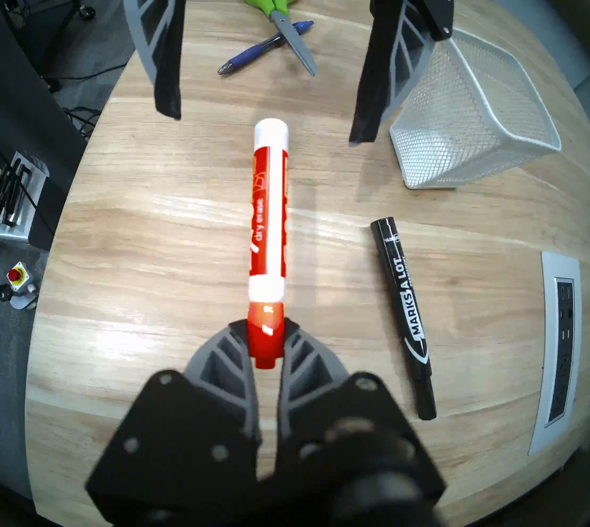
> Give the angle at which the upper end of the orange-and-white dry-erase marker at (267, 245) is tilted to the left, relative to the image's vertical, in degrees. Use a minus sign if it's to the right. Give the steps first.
Ends: upper (271, 118); lower (263, 368)
Result: -2
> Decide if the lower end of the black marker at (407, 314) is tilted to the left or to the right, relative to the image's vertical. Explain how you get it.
Ends: lower (429, 419); upper (380, 218)
Result: to the right
